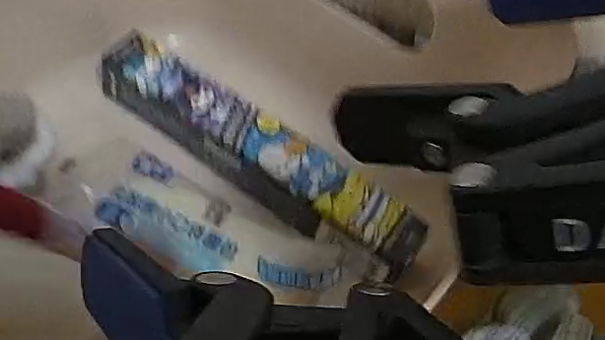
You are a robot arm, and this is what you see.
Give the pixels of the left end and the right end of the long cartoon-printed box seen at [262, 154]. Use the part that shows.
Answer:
[105, 52] and [413, 259]
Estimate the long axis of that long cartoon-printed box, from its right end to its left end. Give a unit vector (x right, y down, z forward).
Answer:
[-0.81, -0.53, 0.24]
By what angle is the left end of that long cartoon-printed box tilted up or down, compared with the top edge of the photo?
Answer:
34° up
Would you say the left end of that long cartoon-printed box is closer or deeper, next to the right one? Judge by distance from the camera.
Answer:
Deeper
